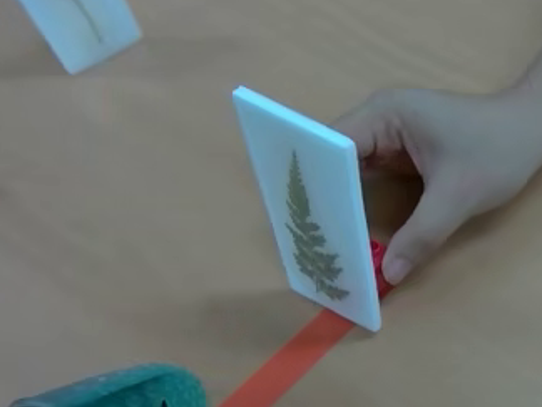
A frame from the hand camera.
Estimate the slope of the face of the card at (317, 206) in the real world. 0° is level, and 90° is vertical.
85 degrees.
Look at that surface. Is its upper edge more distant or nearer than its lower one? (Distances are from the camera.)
Nearer.
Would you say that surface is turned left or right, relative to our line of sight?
Left.
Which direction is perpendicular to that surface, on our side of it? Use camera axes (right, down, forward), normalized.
x=-0.67, y=0.56, z=-0.49
